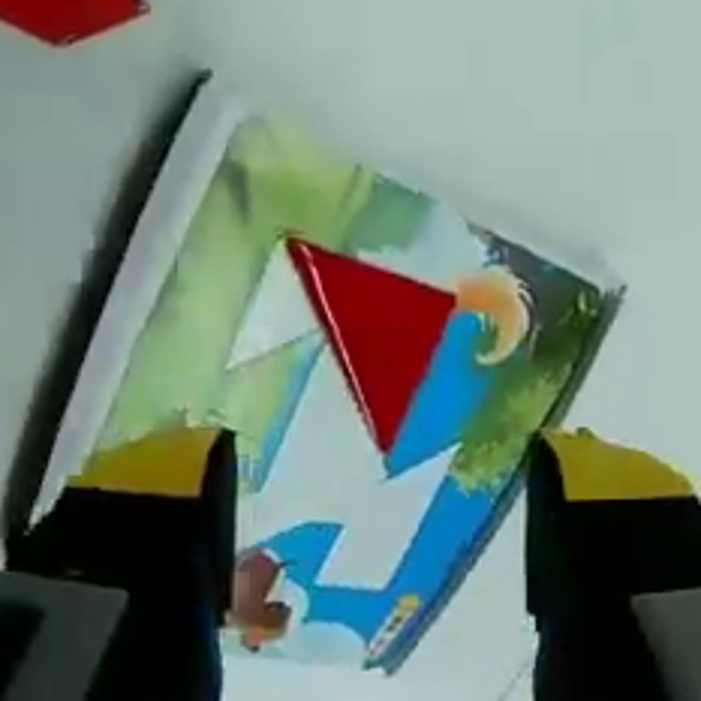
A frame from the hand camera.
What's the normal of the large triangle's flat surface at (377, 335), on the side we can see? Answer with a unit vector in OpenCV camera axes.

[0.31, 0.39, -0.87]

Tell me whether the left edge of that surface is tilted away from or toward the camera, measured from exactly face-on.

Toward the camera

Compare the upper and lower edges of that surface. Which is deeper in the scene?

The lower edge

